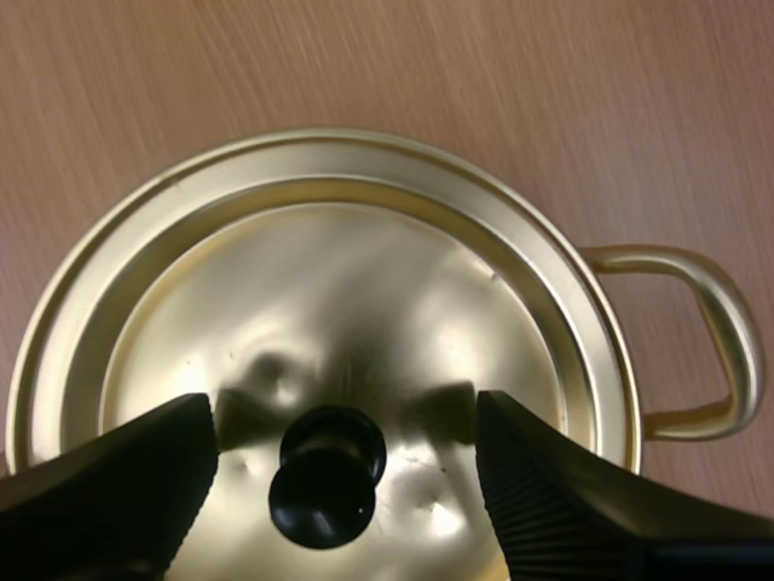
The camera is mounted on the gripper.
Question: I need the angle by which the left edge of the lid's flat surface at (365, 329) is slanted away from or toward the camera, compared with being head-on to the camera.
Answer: away by 4°

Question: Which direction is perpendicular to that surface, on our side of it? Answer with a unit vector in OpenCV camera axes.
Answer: (-0.03, -0.01, -1.00)

